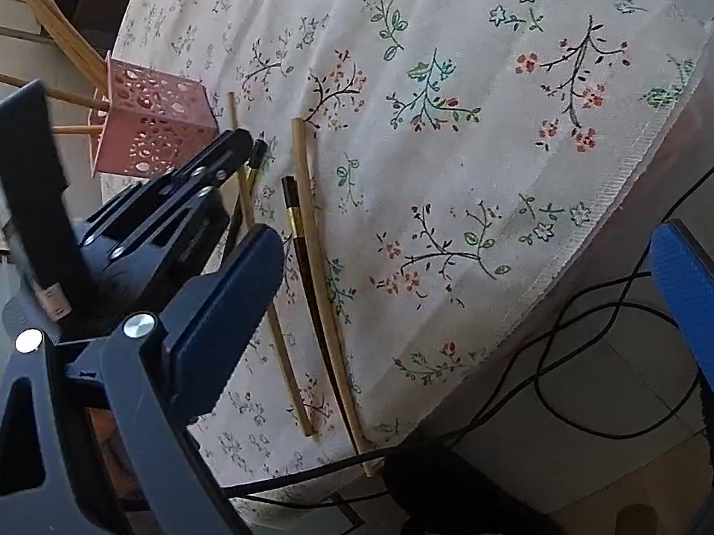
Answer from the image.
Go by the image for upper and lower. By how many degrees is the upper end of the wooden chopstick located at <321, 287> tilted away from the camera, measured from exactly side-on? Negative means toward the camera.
0
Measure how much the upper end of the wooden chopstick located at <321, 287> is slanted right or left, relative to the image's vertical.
11 degrees left
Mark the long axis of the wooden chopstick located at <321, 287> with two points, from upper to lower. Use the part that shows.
<296, 117> and <362, 453>
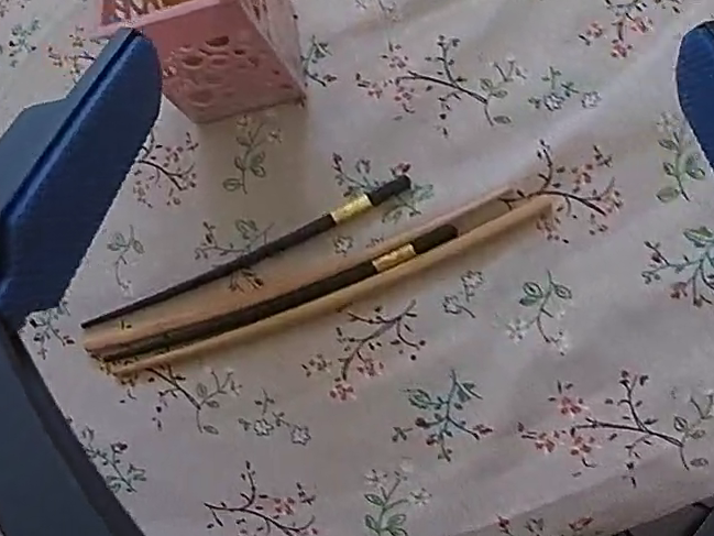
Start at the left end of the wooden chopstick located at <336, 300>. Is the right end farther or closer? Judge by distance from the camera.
closer
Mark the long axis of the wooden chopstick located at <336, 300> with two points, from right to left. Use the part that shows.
<554, 196> and <109, 372>
